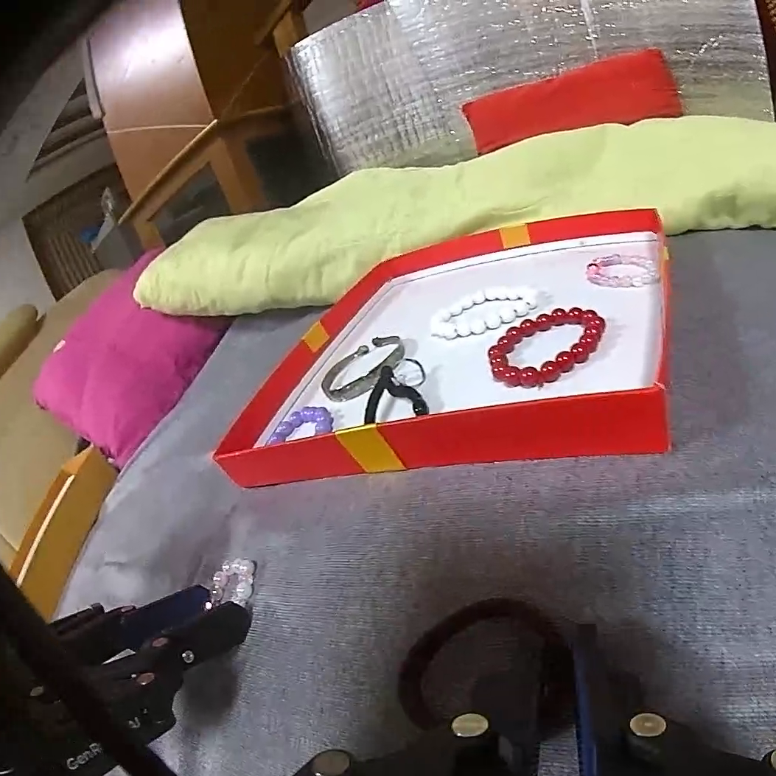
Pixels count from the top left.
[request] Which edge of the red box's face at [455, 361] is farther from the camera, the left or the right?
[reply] Left
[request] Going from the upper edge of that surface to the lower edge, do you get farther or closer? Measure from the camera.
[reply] Closer
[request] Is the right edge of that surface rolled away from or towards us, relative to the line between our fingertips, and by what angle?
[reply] 13 degrees towards
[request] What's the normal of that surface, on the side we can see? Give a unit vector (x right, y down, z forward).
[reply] (-0.46, -0.78, -0.44)
